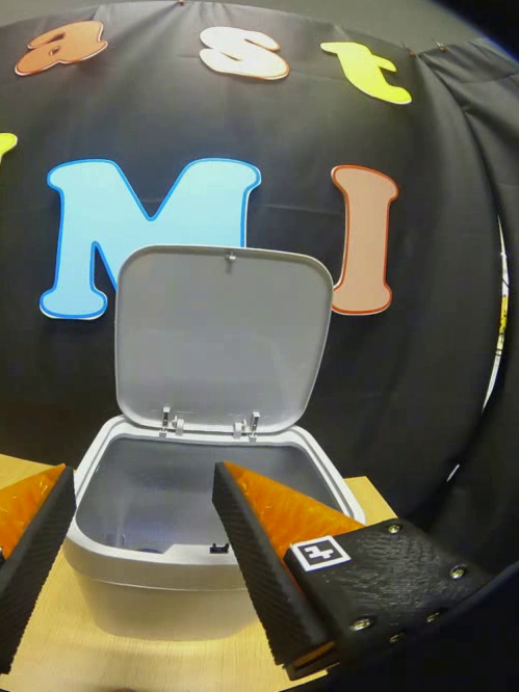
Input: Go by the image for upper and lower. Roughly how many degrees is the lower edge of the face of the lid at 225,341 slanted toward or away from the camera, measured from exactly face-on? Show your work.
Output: Normal (right, down, forward): (0.20, 0.39, -0.90)
Result: Away by 22°.
